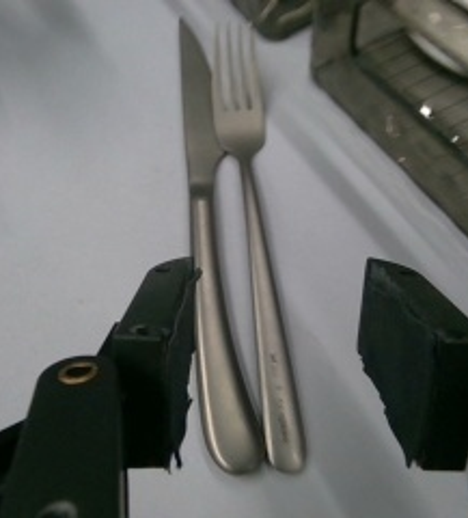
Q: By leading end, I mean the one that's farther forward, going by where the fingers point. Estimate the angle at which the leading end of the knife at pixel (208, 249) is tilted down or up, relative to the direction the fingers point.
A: 43° up.
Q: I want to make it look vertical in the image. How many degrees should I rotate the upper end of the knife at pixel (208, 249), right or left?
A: Turn it 4° right.
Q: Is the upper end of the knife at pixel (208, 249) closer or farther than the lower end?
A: Farther.
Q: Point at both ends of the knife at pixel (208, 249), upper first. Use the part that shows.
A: (191, 19) and (224, 474)
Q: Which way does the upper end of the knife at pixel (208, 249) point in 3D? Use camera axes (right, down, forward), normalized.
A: [-0.09, -0.87, 0.48]
